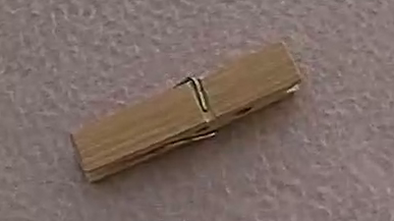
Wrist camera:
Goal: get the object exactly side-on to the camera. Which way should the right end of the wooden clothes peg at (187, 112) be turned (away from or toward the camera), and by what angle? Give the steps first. Ends: right (295, 63); left (78, 158)
Axis, left to right (right, down, forward): x=0.92, y=-0.39, z=0.04
Result: Turn it toward the camera by 2°
